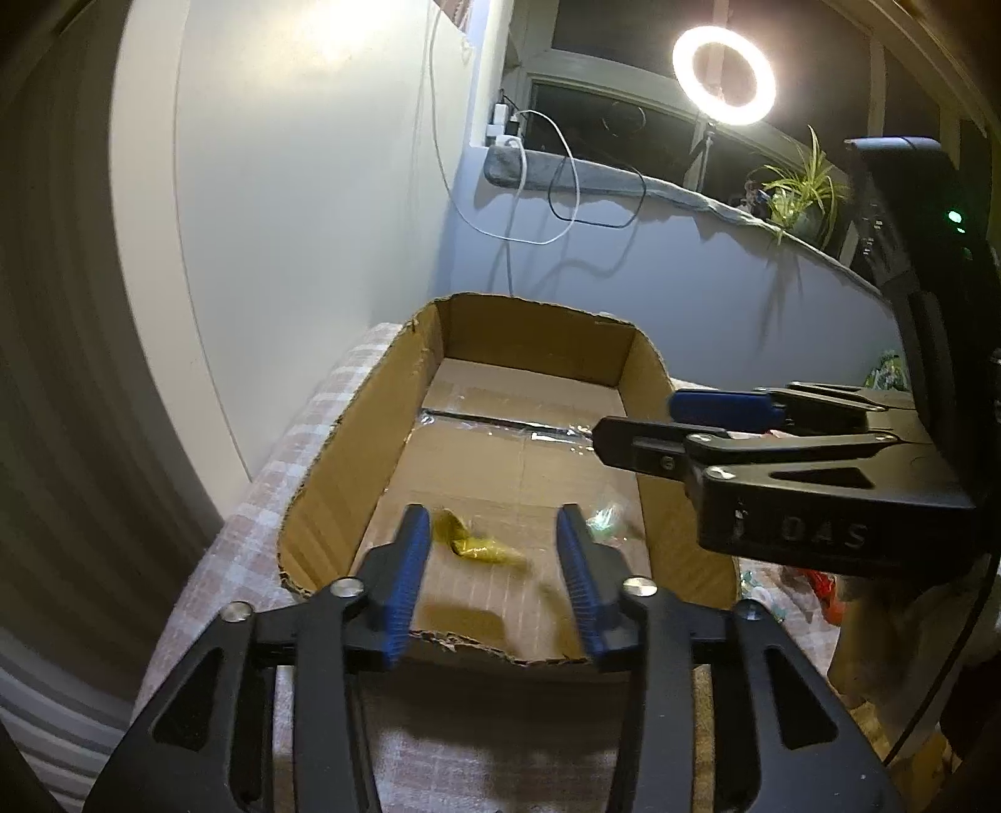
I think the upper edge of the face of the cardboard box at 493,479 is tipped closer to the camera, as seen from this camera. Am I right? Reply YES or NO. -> NO
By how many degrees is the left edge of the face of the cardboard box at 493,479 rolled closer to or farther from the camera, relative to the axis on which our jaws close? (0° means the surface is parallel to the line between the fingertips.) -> 6 deg closer to the camera
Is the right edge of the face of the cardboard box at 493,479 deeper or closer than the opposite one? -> Deeper
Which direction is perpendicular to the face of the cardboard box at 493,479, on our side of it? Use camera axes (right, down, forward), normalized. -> x=0.13, y=-0.79, z=-0.60
